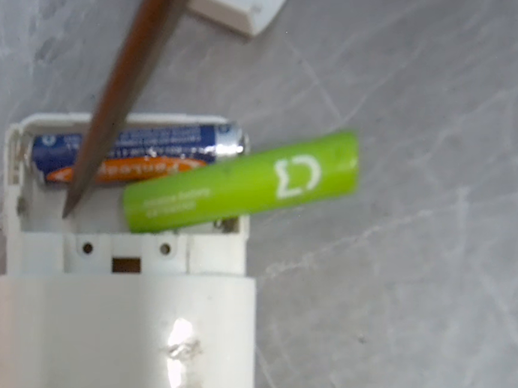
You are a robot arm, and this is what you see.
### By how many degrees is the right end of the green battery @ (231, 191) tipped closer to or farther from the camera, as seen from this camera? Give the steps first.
Ends: right (358, 168); left (123, 209)
Axis, left to right (right, down, forward): (0.98, -0.11, 0.14)
Result: Farther from the camera by 5 degrees.

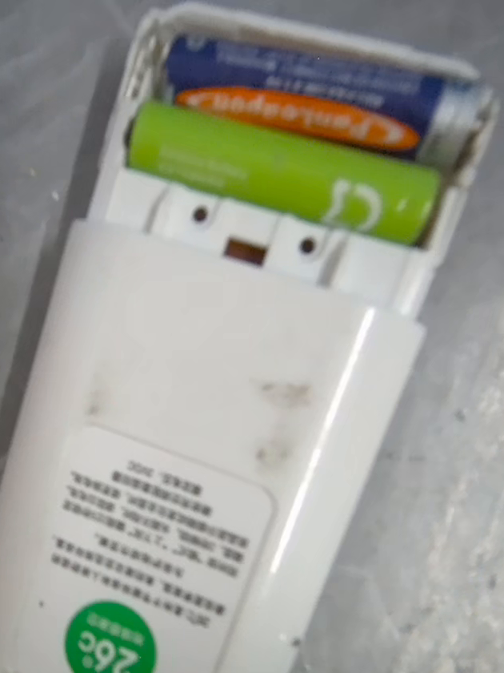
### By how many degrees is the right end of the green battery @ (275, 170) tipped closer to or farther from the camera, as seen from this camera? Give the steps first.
Ends: right (432, 213); left (130, 130)
Axis, left to right (right, down, forward): (0.95, 0.32, 0.00)
Result: Closer to the camera by 3 degrees.

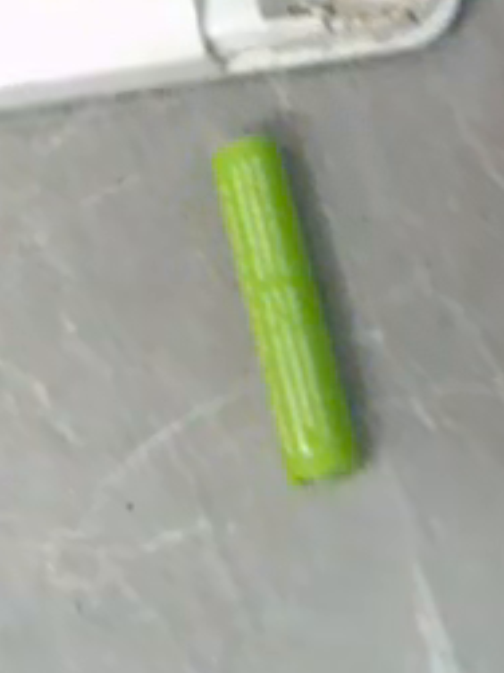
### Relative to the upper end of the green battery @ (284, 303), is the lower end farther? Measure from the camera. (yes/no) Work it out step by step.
Ends: lower (329, 480); upper (241, 135)
Axis, upper to lower (right, down, forward): (0.24, 0.96, -0.15)
Result: No.

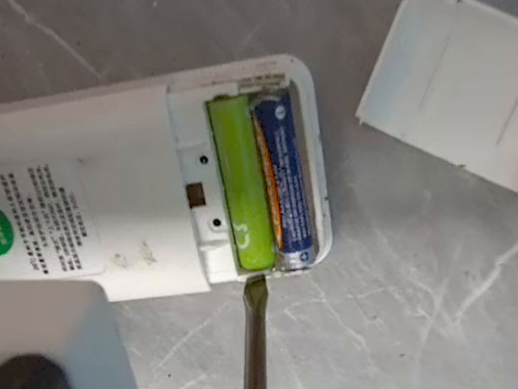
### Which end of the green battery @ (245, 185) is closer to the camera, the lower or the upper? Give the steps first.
Ends: upper (228, 96); lower (260, 269)
Axis, lower to upper (right, down, forward): (-0.18, -0.95, -0.25)
Result: The upper end.

